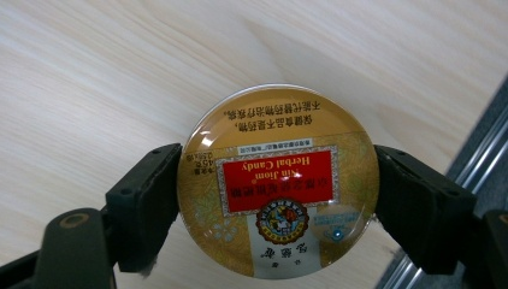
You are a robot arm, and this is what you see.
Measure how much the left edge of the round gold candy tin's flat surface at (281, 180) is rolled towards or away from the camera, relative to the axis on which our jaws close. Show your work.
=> Normal (right, down, forward): x=0.05, y=0.18, z=-0.98
Line between the fingertips: x=1.00, y=0.01, z=0.01
Result: towards by 2 deg
